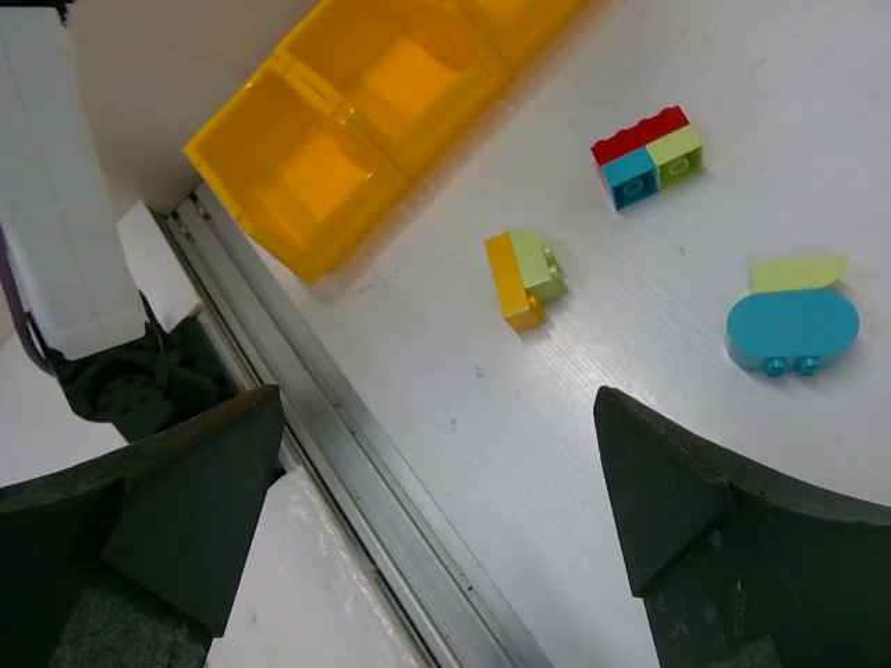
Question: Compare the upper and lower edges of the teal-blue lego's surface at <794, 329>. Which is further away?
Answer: the upper edge

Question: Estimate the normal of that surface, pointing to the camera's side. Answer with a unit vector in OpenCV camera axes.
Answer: (-0.41, -0.29, -0.86)

